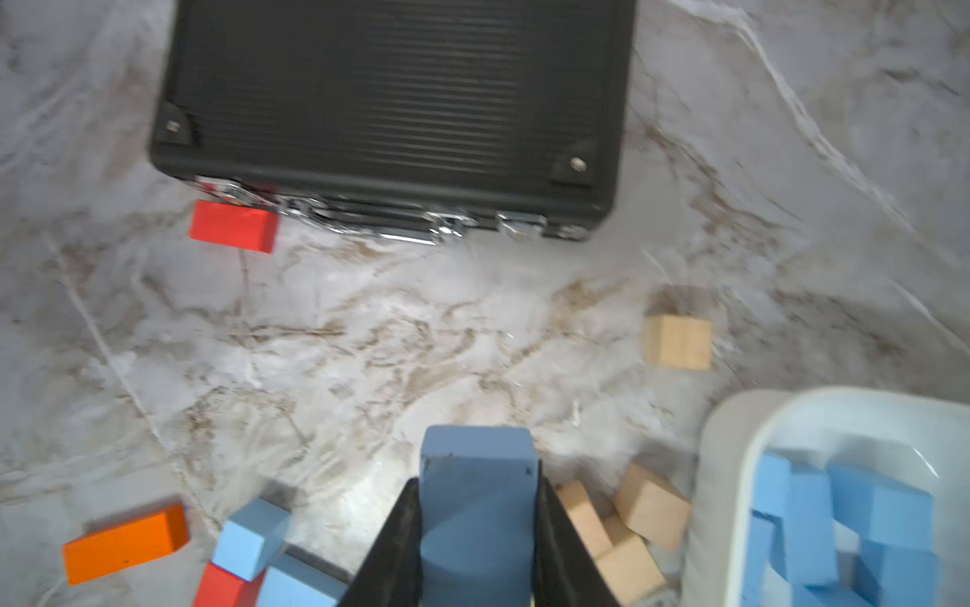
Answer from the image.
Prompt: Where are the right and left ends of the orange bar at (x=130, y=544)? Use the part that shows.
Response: (x=188, y=525) and (x=61, y=567)

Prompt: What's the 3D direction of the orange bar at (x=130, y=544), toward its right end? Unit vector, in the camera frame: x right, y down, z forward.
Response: x=0.95, y=-0.31, z=-0.04

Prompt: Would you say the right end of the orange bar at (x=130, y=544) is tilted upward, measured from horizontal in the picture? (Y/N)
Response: Y

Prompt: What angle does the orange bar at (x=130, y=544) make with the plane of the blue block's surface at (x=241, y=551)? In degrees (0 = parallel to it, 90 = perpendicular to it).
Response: 1 deg

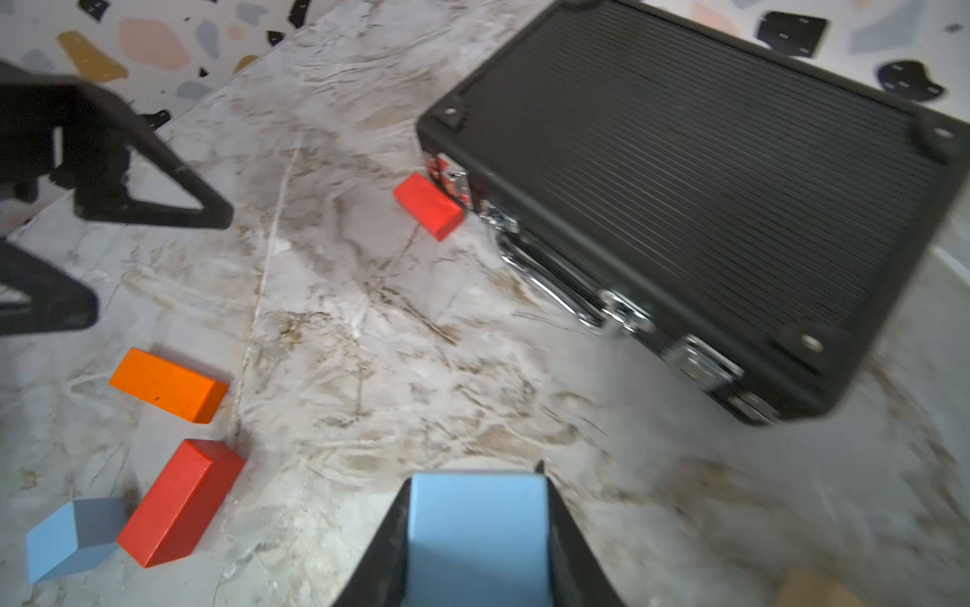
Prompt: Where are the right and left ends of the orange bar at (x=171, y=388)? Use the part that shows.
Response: (x=218, y=409) and (x=117, y=363)

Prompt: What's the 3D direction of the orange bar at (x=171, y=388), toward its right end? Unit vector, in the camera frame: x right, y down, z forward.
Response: x=0.95, y=0.25, z=-0.21

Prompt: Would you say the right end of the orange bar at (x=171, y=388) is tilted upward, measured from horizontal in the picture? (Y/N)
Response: N

